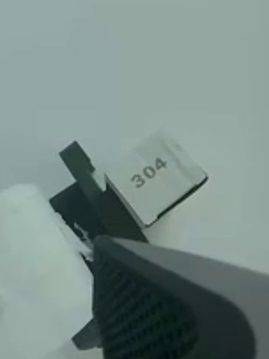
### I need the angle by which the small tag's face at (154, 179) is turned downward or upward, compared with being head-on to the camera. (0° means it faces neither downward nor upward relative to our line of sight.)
upward by 16 degrees

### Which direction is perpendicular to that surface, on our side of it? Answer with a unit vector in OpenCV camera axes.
(0.05, -0.27, -0.96)

